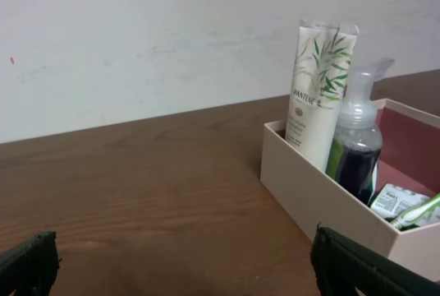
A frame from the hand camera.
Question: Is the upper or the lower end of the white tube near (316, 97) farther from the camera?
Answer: lower

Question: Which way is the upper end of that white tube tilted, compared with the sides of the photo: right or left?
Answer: right

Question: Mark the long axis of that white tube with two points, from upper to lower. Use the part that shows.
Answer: (331, 19) and (303, 167)

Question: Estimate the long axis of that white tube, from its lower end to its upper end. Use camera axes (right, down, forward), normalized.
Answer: x=0.02, y=-0.89, z=-0.45

